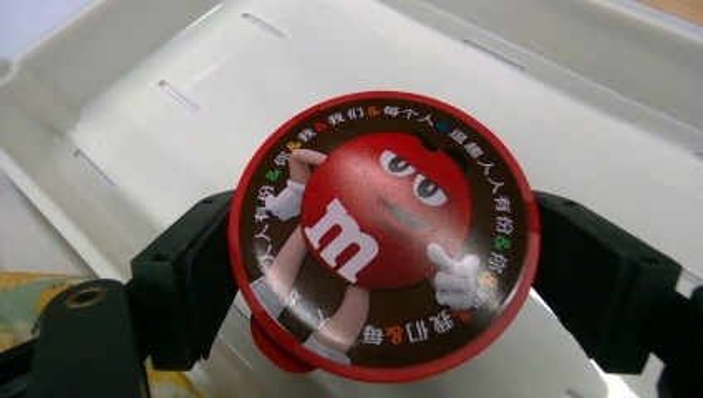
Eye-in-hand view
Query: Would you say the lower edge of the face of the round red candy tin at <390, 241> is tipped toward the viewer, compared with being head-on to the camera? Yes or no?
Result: yes
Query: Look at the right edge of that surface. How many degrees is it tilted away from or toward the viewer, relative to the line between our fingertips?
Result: toward by 5°
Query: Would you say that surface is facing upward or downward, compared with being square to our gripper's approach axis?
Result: up
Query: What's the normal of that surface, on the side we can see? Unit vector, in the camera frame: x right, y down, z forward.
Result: [-0.07, -0.37, -0.93]
